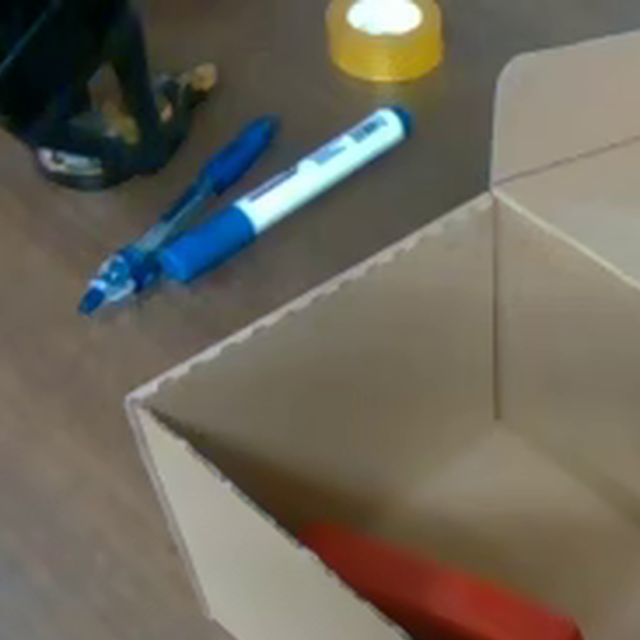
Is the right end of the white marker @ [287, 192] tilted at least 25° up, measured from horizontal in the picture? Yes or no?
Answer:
Yes.
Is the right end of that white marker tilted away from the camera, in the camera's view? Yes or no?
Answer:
Yes.
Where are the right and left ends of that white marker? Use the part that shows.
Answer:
[407, 114] and [166, 272]
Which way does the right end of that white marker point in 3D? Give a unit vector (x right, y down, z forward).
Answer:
(0.69, -0.53, 0.48)
